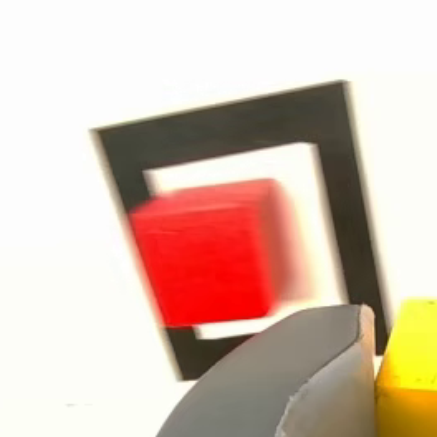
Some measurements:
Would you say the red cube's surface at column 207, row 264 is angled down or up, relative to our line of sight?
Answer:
down
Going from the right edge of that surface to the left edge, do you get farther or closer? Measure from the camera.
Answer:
farther
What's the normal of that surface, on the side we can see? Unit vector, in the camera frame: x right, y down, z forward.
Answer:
(-0.27, 0.23, -0.93)
